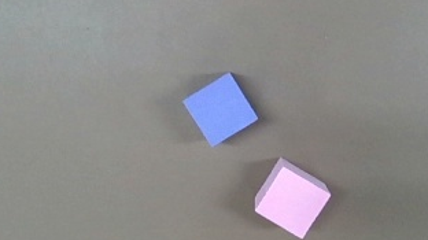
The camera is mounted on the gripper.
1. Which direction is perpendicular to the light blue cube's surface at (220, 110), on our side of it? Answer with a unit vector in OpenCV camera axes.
x=-0.03, y=0.09, z=-1.00
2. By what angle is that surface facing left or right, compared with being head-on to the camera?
Left by 1 degree.
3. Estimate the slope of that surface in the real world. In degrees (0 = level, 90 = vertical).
1 degree.
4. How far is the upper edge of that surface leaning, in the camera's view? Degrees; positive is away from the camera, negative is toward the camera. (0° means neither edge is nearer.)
-4
